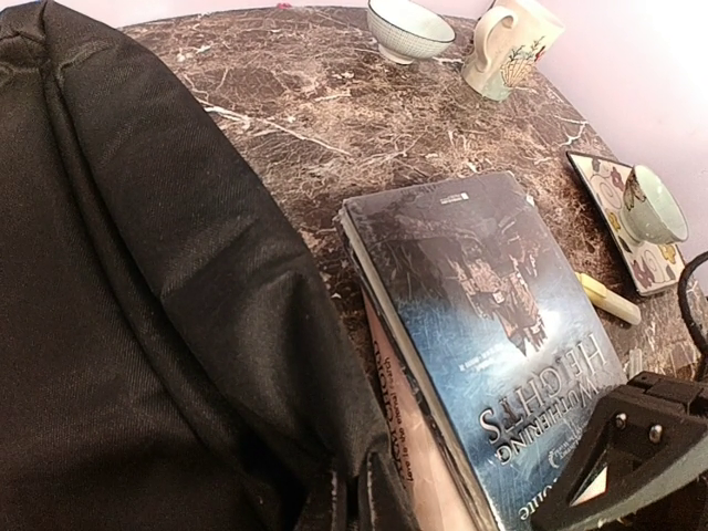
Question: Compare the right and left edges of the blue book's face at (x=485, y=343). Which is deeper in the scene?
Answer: the right edge

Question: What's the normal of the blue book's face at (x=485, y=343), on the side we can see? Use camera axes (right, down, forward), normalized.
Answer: x=0.28, y=-0.45, z=-0.85

